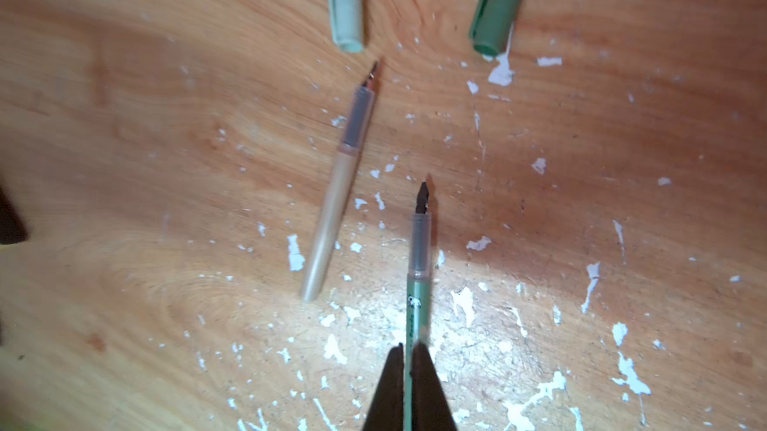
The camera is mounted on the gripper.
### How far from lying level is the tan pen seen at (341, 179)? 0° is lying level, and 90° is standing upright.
1 degree

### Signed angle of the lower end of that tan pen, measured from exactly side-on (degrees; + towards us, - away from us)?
-11

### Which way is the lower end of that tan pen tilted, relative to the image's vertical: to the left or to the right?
to the left

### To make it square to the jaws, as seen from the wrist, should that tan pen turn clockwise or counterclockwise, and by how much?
turn it 19 degrees counterclockwise

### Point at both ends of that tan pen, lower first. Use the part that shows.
(307, 301) and (374, 60)

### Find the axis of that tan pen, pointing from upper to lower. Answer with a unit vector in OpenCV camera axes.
(-0.30, 0.93, 0.23)

